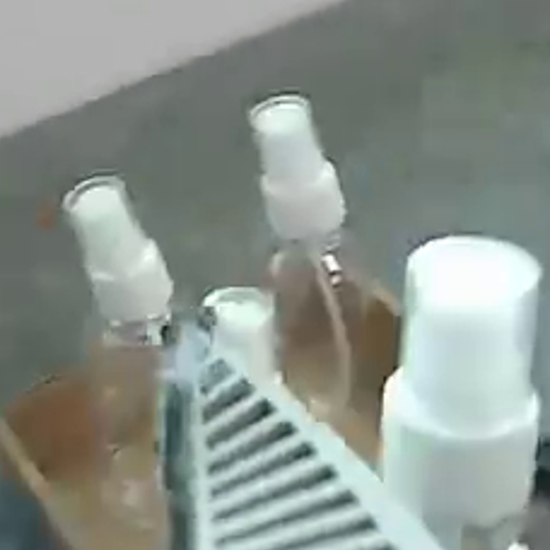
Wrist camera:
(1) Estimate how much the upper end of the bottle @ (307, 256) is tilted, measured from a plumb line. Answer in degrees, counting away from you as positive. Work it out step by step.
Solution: Ends: upper (288, 94); lower (327, 423)
Axis, lower to upper (right, down, forward): x=-0.08, y=-0.58, z=-0.81
Up: x=0.00, y=-0.67, z=-0.74
Result: -7
